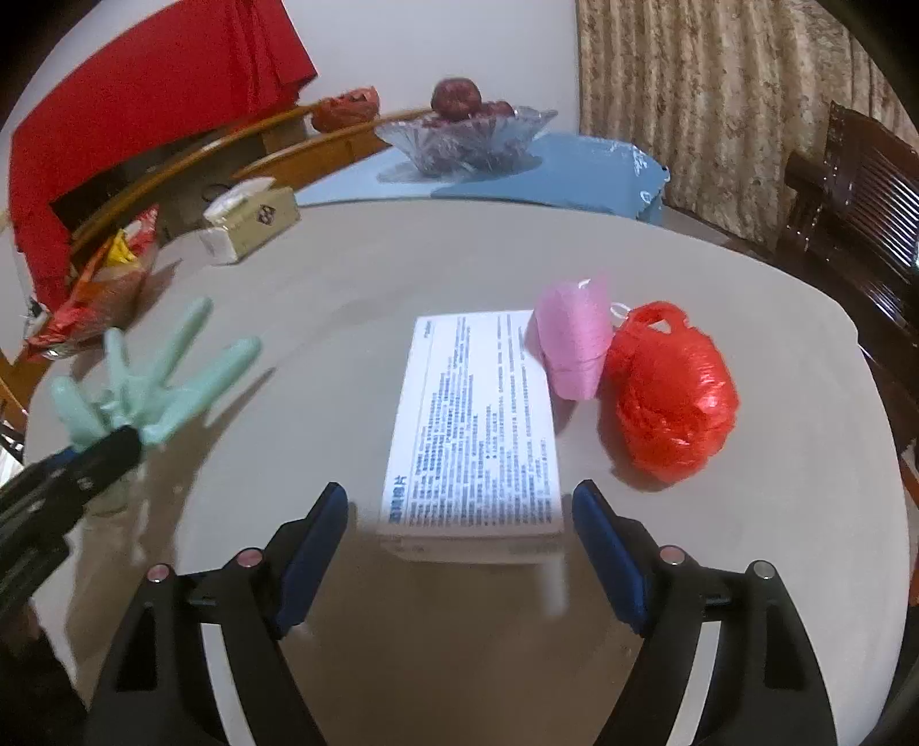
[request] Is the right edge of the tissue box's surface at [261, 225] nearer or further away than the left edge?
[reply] Further away
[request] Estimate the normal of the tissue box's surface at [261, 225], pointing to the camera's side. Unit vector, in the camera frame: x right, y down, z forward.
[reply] [0.89, 0.26, -0.38]
